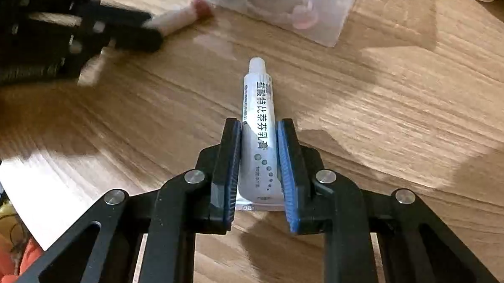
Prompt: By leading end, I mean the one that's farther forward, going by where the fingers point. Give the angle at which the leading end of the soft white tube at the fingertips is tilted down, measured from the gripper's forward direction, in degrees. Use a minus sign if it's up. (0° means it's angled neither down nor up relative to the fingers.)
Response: -24

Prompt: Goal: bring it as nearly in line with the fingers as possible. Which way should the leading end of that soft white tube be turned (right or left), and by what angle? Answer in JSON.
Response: {"turn": "none", "degrees": 0}

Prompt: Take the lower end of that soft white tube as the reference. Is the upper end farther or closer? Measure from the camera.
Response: farther

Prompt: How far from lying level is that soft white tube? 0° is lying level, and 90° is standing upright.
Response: 13°

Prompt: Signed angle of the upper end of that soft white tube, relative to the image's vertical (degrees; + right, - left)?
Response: 0

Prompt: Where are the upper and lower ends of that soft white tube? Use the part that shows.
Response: x=257, y=57 and x=258, y=211

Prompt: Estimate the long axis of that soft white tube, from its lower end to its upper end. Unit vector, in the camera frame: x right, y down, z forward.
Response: x=0.01, y=-0.83, z=0.56

